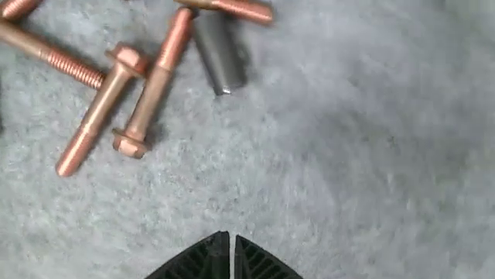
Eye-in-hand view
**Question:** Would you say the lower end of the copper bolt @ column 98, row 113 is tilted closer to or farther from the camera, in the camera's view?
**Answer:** farther

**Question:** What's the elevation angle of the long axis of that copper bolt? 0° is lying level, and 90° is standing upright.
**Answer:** 5°

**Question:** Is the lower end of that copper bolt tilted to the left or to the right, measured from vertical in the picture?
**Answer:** left

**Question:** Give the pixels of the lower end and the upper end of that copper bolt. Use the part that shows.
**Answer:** column 61, row 176 and column 135, row 50

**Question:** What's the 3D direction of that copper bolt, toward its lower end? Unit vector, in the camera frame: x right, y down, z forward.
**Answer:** (-0.59, 0.78, 0.18)

